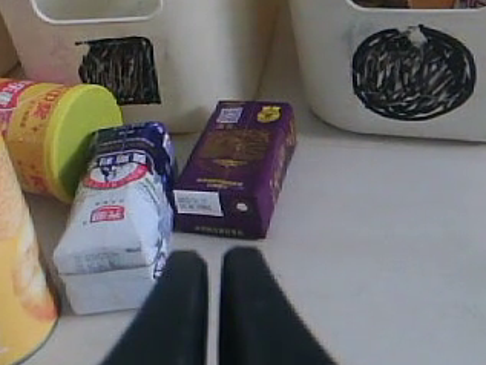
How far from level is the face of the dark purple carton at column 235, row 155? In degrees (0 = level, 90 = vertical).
3 deg
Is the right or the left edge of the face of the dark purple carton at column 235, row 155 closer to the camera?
the right edge
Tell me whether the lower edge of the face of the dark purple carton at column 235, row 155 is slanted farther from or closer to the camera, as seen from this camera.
closer to the camera
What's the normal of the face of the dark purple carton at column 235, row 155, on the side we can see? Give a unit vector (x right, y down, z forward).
x=-0.17, y=-0.76, z=-0.63
